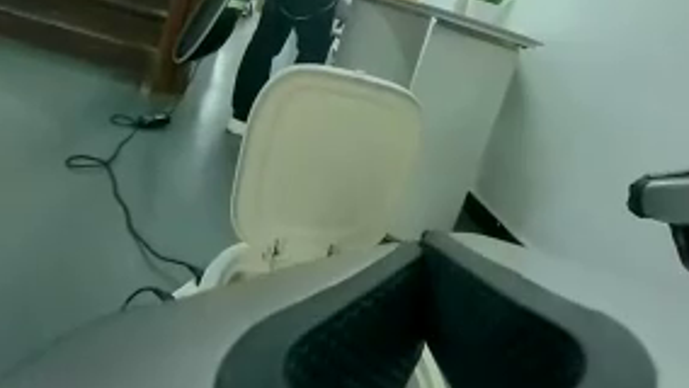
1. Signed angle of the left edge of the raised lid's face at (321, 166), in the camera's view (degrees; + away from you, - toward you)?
-5
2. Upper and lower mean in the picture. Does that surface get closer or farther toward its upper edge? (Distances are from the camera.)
Closer.
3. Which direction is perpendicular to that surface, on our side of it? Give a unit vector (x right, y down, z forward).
x=0.14, y=0.55, z=-0.82
